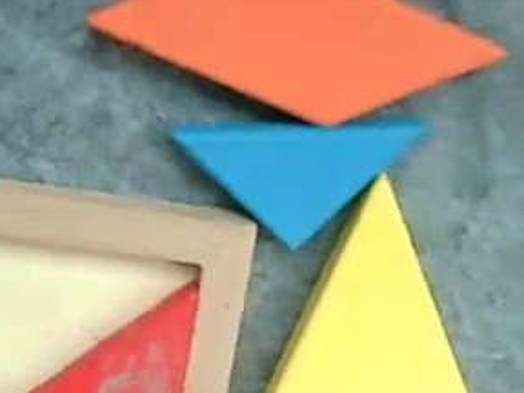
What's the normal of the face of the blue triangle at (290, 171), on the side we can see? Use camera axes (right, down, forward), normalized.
[0.04, 0.23, -0.97]
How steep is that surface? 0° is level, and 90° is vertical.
2 deg
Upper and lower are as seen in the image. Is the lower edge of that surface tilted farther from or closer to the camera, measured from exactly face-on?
farther from the camera
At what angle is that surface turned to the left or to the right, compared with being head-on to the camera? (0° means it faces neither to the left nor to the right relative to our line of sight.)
4 deg to the right
